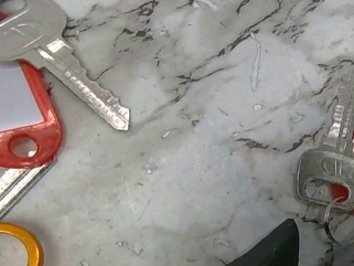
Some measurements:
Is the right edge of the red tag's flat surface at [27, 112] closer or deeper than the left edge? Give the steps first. Normal (right, down, forward): [-0.07, -0.16, -0.98]
Result: closer
